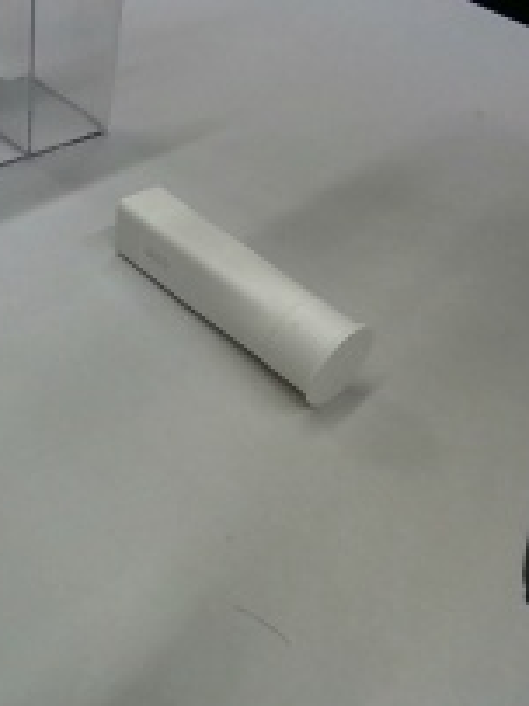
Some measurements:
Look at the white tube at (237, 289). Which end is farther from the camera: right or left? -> The left end
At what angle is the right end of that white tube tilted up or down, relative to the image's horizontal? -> 36 degrees down
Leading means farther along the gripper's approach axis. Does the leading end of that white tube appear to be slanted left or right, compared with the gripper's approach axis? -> Left
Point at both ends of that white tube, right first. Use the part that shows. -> (354, 375) and (120, 203)
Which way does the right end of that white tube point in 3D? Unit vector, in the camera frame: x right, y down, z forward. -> (0.71, 0.55, -0.44)
